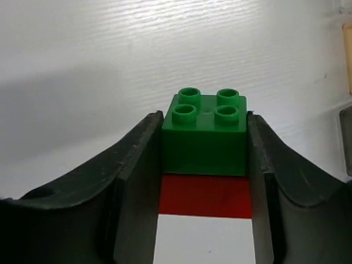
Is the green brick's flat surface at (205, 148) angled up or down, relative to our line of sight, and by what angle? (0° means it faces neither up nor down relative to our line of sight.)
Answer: 34° down
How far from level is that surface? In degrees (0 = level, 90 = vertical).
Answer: 33°
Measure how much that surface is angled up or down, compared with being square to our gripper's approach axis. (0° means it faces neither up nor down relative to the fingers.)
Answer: 27° up
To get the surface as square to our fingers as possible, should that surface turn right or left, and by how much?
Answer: turn it 4° right
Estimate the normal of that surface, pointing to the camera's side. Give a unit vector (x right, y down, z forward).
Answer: [-0.16, 0.51, -0.84]
